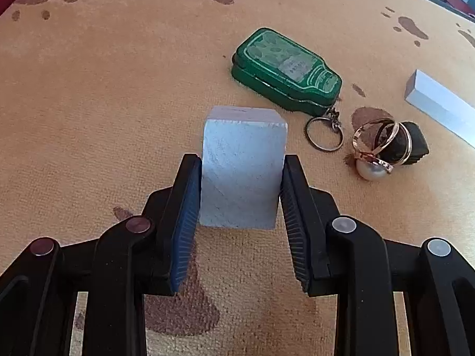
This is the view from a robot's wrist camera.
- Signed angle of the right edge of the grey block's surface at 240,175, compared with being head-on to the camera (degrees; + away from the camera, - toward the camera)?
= 0
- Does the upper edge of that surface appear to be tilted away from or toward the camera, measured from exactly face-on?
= Toward the camera
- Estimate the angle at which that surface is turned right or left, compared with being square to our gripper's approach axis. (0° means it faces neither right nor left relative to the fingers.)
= Left by 1 deg
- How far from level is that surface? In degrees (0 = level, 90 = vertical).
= 52 deg
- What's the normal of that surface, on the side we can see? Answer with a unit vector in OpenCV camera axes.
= [-0.01, 0.37, -0.93]
